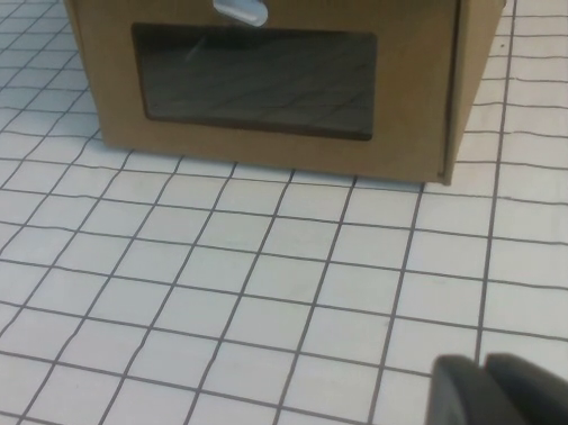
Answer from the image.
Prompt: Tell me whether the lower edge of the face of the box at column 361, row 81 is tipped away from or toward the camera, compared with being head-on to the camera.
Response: away

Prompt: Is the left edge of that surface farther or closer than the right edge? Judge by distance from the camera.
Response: farther

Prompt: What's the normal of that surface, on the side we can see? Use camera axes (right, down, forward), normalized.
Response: x=-0.36, y=0.59, z=-0.72

